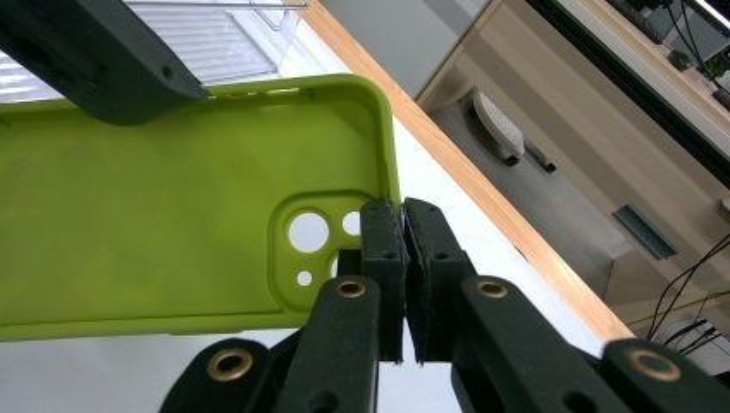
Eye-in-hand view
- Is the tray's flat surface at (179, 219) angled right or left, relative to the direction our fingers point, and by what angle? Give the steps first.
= Normal (right, down, forward): (-0.04, -0.23, -0.97)
Fingers: (-0.01, -0.30, 0.96)
Result: 3° left
